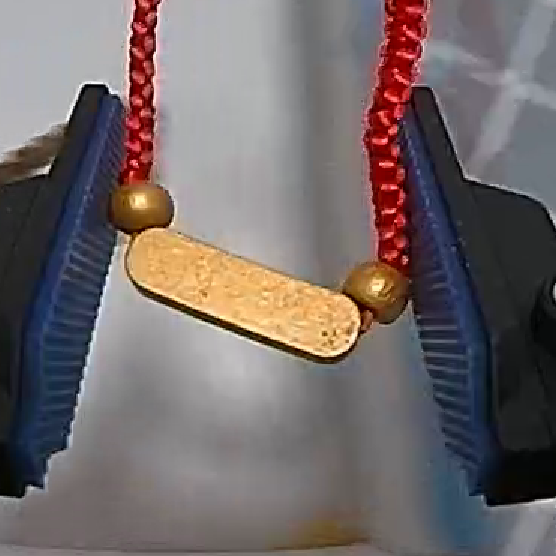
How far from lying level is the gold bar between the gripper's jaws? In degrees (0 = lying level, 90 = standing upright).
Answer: 3 degrees.
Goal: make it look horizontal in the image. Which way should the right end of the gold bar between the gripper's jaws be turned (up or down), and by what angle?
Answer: Turn it up by 22 degrees.
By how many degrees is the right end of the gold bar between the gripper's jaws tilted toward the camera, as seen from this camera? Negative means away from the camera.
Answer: 4
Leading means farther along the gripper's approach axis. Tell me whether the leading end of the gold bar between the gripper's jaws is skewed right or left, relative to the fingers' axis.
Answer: Left.
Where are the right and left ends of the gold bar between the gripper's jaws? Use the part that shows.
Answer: (362, 344) and (124, 248)
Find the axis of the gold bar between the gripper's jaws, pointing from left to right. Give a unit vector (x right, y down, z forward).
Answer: [0.93, 0.37, -0.04]
